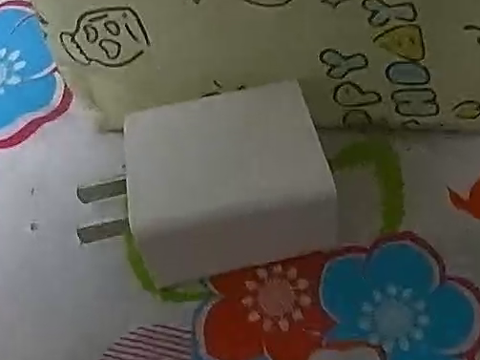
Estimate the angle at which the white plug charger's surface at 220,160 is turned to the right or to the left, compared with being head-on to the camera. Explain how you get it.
Normal (right, down, forward): x=-0.11, y=-0.62, z=-0.78
Result: 10 degrees to the left
